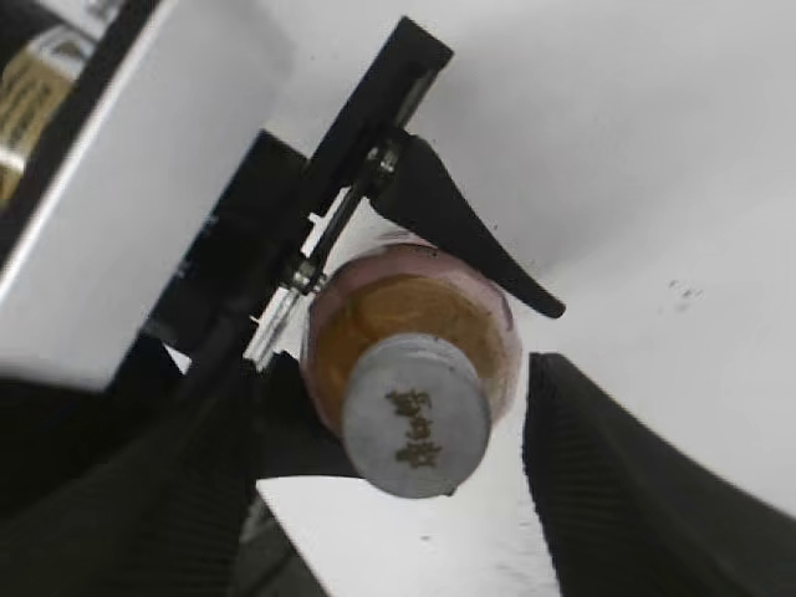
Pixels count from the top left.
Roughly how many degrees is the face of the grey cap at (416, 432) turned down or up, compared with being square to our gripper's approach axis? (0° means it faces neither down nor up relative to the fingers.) 21° up
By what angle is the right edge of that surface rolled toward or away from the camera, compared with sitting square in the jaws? 2° toward
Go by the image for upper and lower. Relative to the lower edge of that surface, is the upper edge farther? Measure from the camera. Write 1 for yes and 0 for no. 0
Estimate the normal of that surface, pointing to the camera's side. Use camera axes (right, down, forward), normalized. (-0.02, 0.10, -0.99)
